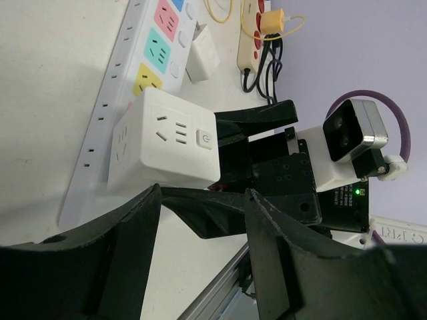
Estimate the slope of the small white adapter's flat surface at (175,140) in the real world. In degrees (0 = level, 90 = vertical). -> 30°.
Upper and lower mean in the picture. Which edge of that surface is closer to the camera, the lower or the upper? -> The lower edge.
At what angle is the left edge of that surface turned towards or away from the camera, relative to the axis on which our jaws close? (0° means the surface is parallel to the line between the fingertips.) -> Towards the camera by 37°.
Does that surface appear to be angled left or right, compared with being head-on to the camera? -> Right.
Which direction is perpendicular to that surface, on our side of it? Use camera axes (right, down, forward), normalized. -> (0.61, -0.37, -0.71)
